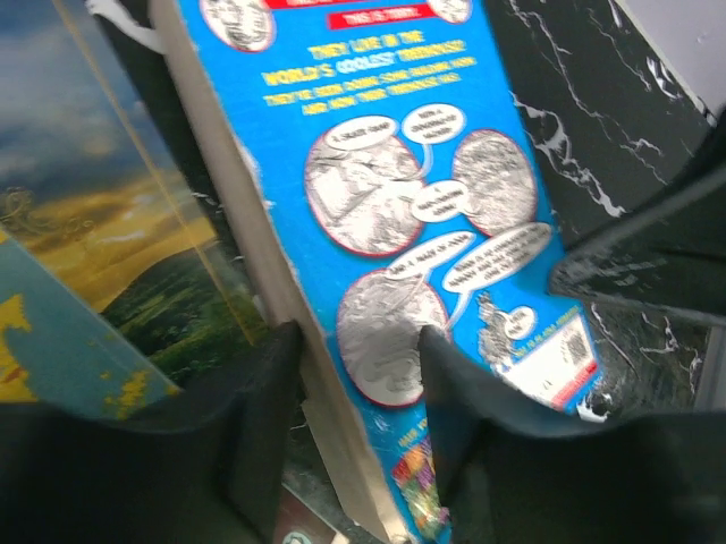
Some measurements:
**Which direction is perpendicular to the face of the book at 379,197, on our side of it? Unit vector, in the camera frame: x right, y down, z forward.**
x=0.45, y=-0.11, z=-0.89

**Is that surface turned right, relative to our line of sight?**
Yes

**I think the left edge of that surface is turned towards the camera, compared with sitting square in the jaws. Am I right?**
Yes

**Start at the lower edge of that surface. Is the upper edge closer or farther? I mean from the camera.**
Farther

